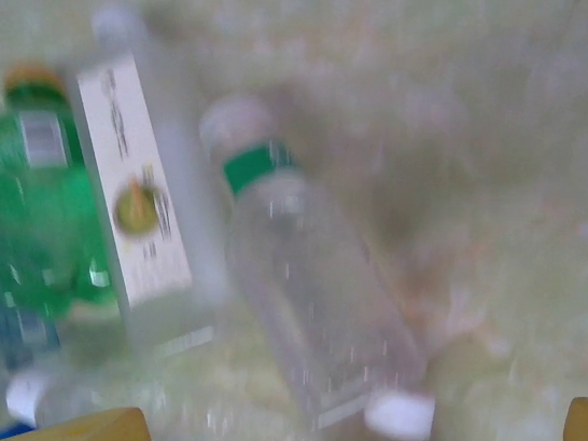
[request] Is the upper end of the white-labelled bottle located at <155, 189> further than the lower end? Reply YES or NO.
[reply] YES
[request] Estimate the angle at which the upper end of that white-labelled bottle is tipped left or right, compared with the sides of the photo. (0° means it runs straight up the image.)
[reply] 12° left
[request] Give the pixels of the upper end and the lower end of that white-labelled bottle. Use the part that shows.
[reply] <116, 4> and <188, 345>
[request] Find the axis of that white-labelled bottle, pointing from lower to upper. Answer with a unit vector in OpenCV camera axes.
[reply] x=-0.25, y=-0.91, z=0.32
